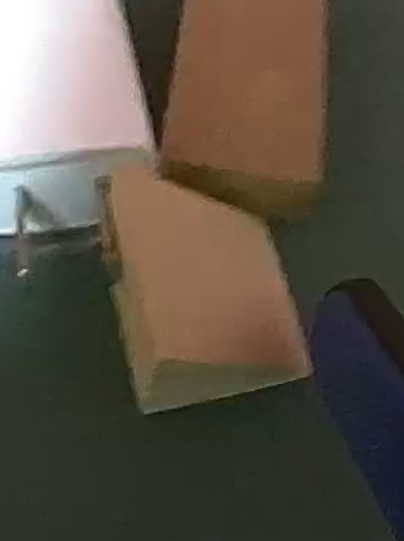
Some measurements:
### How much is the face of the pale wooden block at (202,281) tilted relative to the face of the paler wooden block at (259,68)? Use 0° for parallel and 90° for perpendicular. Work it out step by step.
Normal (right, down, forward): (0.40, -0.53, -0.74)
Other normal: (0.15, -0.42, -0.89)
Result: 18°

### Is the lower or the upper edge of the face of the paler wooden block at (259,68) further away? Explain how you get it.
Normal (right, down, forward): (0.15, -0.42, -0.89)
Result: upper

